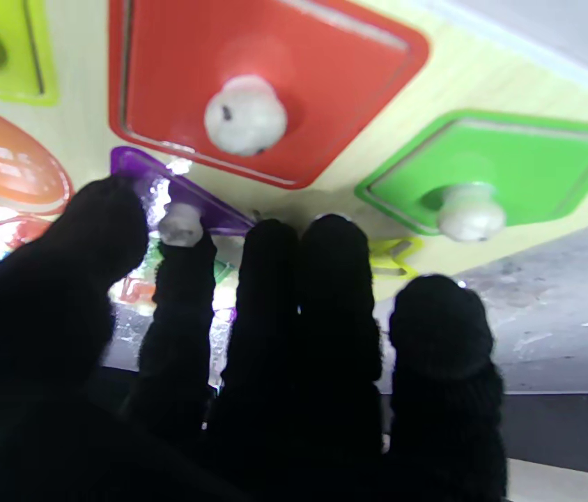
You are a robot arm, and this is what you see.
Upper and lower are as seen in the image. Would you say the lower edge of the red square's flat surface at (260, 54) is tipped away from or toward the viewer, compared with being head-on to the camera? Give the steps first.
Normal (right, down, forward): [-0.05, 0.90, -0.43]
Result: away
